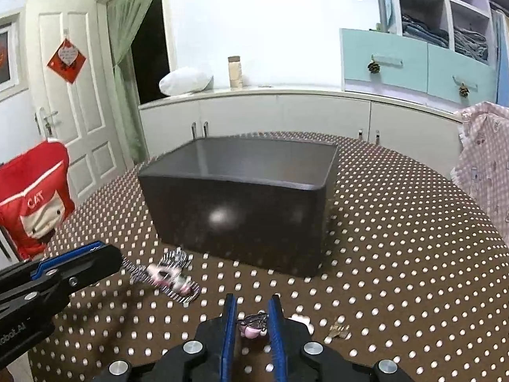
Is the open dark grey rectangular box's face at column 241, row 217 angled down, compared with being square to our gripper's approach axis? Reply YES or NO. YES
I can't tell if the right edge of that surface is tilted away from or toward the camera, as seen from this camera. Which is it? toward the camera
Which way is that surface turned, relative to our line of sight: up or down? down
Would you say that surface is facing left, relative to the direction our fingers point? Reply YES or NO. YES
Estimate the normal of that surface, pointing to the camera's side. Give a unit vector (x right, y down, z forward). (-0.37, 0.44, -0.82)
